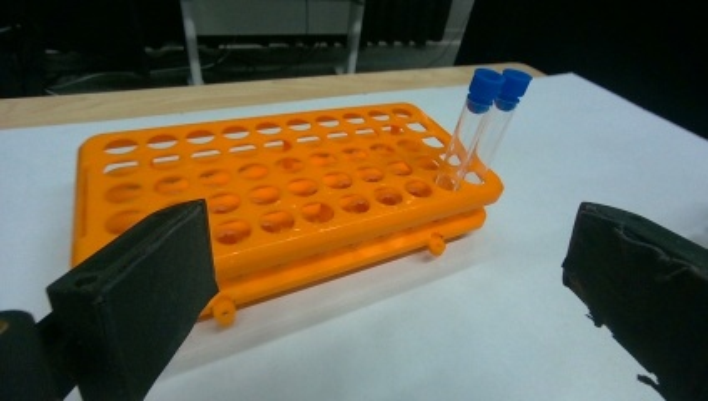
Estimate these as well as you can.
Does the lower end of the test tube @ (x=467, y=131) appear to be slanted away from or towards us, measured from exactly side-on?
away from us
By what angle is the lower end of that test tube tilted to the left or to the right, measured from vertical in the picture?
to the left by 21 deg
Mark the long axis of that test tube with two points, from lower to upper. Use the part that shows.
(x=446, y=189) and (x=491, y=69)
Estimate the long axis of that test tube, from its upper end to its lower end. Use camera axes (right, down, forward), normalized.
x=-0.09, y=0.70, z=0.71
